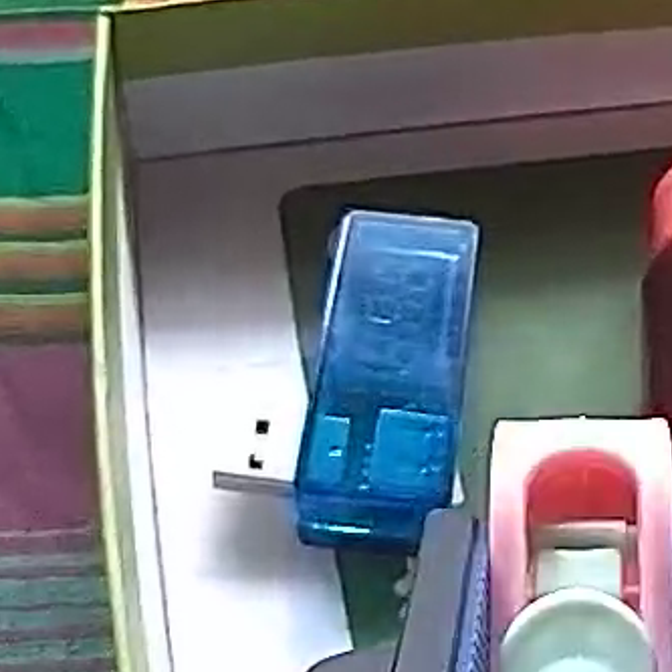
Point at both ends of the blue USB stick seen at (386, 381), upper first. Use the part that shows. (415, 210) and (359, 553)
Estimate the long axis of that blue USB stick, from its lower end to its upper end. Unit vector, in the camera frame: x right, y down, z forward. (0.17, -0.82, 0.55)
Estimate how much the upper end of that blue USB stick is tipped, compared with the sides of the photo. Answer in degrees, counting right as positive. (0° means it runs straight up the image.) 9
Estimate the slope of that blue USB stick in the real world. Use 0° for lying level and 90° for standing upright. 2°.
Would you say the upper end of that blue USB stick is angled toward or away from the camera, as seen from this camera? Away.
